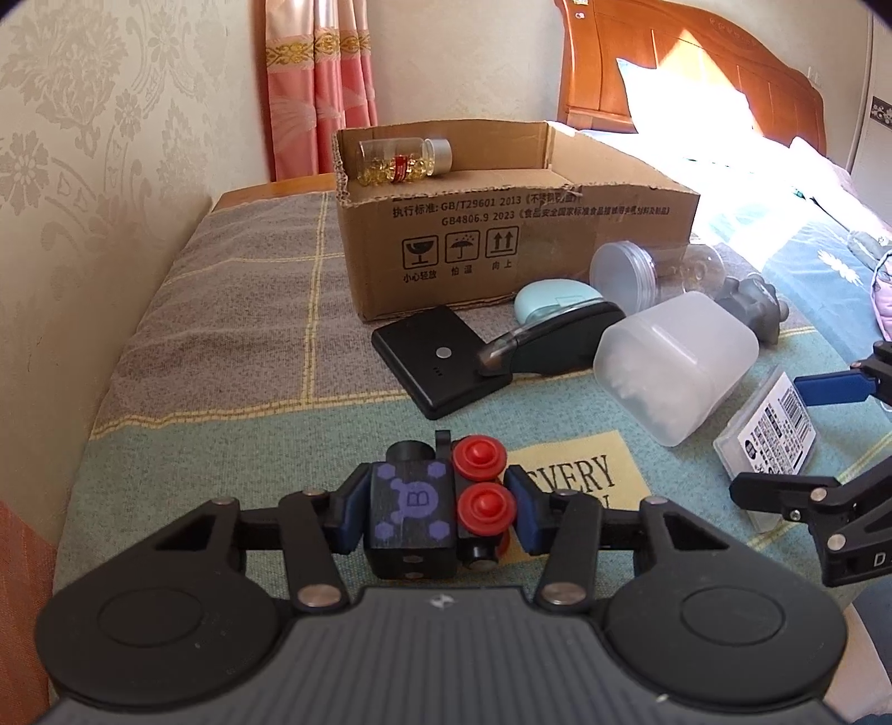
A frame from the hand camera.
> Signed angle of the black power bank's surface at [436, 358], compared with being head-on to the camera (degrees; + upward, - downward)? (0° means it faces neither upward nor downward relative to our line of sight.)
47
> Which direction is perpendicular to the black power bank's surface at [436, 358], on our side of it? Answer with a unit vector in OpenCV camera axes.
[0.02, -0.72, -0.69]
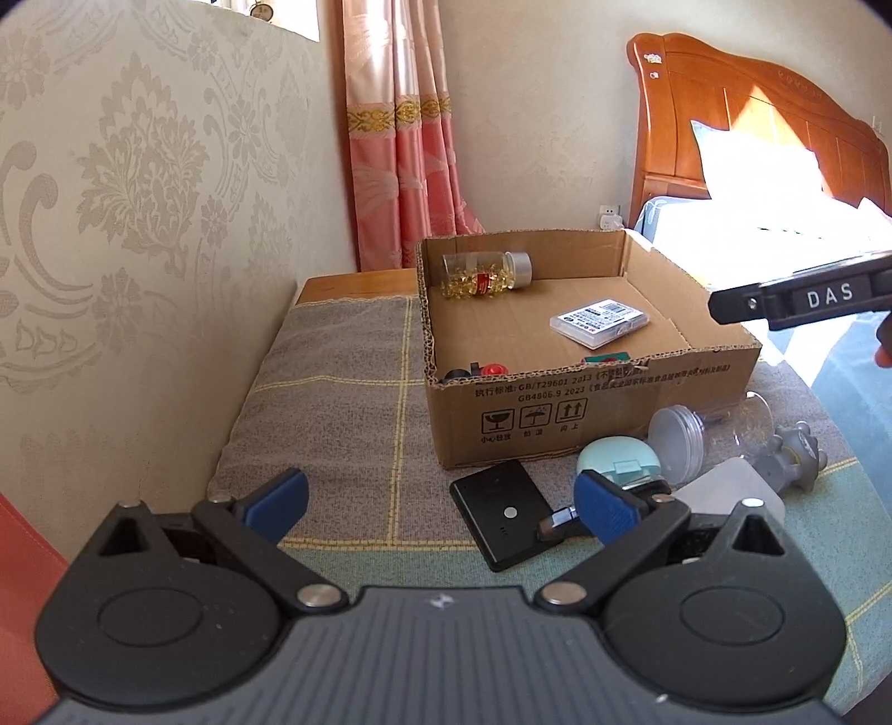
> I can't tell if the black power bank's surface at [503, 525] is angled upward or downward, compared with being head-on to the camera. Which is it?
Up.
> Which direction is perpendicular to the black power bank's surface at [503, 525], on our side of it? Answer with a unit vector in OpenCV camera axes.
[-0.04, -0.79, -0.61]
